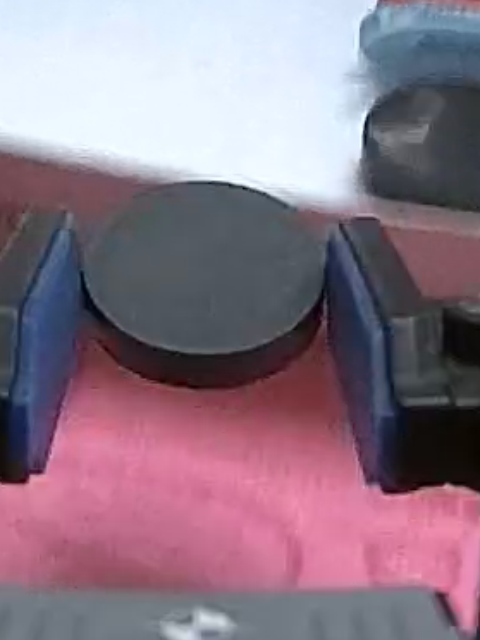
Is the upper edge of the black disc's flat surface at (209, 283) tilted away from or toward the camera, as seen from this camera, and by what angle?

38 degrees away.

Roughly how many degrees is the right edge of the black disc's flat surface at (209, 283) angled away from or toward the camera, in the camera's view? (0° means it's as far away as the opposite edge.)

2 degrees toward.

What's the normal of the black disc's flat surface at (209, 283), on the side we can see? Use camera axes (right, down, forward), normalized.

x=-0.01, y=-0.59, z=-0.81

